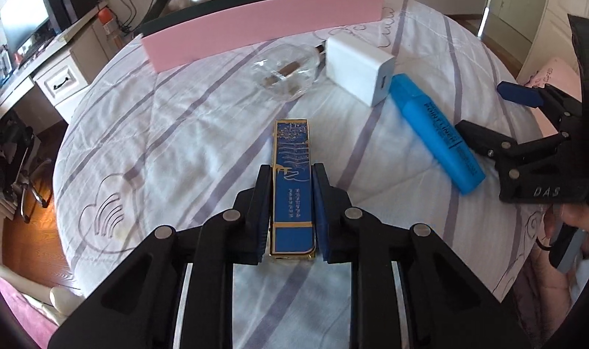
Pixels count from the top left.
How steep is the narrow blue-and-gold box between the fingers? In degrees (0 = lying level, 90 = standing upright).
3°
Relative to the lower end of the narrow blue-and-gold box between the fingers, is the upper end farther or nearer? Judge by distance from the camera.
farther
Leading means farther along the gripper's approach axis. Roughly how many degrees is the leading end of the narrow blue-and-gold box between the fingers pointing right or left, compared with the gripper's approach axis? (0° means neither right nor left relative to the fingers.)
0°
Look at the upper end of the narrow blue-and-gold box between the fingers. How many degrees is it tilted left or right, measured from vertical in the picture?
1° left
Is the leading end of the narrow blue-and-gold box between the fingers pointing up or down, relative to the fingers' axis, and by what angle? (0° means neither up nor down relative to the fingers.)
28° up
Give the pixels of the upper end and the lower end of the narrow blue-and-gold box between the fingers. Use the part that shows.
(291, 119) and (292, 258)
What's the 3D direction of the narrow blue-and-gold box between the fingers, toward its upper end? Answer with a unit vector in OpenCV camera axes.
[-0.02, -0.86, 0.51]
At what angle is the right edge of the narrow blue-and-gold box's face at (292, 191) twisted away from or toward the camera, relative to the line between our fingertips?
2° toward
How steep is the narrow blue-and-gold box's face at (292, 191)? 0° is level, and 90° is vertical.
5°
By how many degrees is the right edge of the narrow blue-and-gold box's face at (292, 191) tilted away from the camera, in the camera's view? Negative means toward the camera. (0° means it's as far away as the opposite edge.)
0
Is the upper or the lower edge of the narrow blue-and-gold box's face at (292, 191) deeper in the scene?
upper
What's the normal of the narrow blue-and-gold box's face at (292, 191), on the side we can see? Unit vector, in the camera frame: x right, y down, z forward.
[0.00, -0.51, -0.86]
